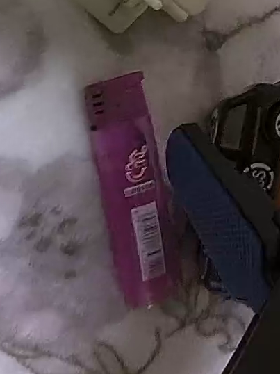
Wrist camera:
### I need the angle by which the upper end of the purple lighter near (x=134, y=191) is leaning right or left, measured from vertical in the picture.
Left by 10 deg.

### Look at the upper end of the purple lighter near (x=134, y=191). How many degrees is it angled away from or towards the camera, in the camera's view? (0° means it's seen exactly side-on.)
Towards the camera by 16 deg.

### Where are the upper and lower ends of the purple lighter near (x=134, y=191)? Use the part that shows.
(x=111, y=77) and (x=151, y=304)

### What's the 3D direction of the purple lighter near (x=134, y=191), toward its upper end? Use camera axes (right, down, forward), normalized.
(-0.19, -0.95, -0.25)

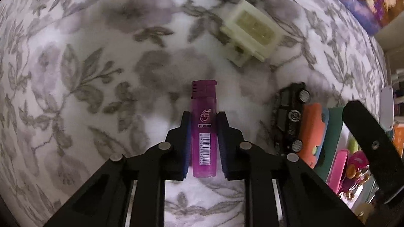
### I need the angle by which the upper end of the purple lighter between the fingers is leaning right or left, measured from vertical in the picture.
Left by 1 deg.

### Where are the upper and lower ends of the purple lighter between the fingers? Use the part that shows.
(x=202, y=79) and (x=204, y=178)

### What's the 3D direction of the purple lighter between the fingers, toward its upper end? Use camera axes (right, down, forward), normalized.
(-0.02, -1.00, 0.04)

